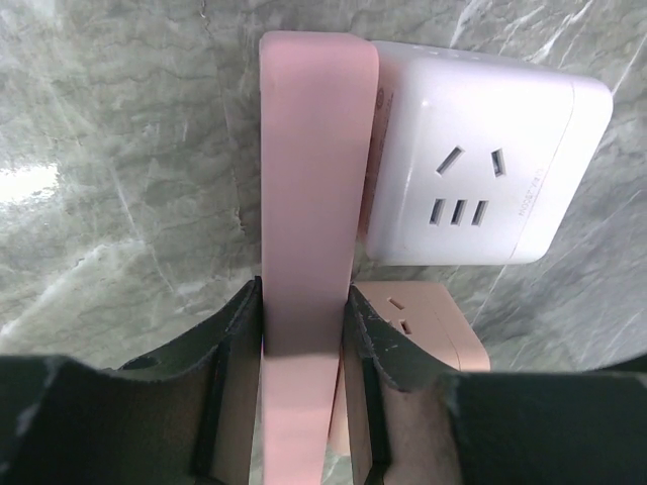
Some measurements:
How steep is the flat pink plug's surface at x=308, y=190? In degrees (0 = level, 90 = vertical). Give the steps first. Normal (right, down, forward): (0.11, 0.47, -0.87)
Up: (0.39, 0.51, -0.77)
Result: 17°
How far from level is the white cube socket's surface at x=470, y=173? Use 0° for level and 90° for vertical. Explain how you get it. Normal (right, down, forward): (0.16, 0.48, -0.86)
Up: (0.39, 0.51, -0.77)
Result: 14°
